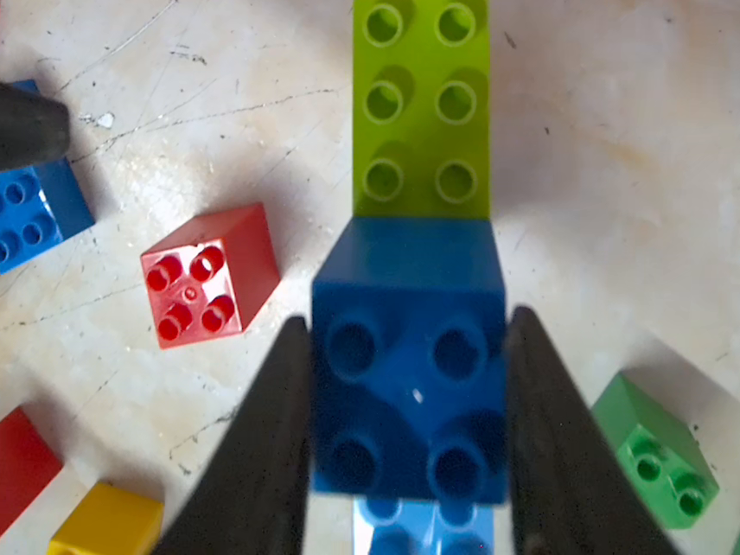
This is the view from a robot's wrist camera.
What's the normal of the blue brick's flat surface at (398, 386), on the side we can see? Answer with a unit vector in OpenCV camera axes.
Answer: [-0.07, 0.31, -0.95]
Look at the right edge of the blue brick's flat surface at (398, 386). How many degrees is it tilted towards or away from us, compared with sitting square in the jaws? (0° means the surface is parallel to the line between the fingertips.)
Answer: Towards us by 2°
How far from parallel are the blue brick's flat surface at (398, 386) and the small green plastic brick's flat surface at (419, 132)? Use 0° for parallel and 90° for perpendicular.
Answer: 0°
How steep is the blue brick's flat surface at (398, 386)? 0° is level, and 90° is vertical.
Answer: 7°
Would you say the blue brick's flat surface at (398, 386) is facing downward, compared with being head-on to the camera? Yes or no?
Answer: Yes
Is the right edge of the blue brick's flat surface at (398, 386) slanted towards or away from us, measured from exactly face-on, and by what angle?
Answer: Towards us by 2°
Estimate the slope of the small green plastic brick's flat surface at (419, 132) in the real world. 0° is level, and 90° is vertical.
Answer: 7°
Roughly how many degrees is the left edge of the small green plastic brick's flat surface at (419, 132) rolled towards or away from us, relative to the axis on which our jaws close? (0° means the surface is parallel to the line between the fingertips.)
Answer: Away from us by 2°
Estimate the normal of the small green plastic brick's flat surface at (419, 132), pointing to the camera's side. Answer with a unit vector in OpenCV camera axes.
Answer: [-0.07, 0.32, -0.95]
